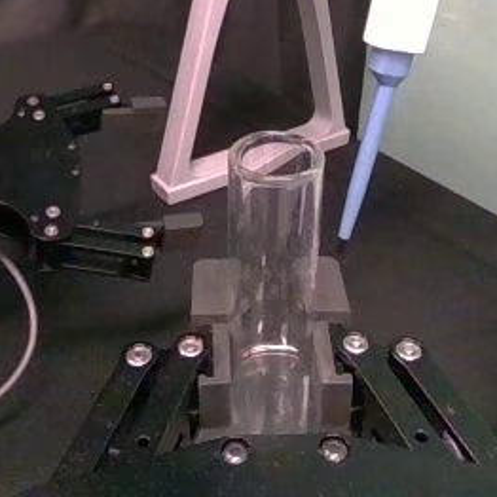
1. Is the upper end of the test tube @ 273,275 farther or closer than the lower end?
closer
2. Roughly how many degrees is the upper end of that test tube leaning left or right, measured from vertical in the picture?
1 deg left
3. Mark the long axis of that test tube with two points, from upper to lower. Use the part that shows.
272,131 and 275,434
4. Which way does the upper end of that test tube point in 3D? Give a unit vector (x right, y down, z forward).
x=-0.01, y=-0.87, z=-0.50
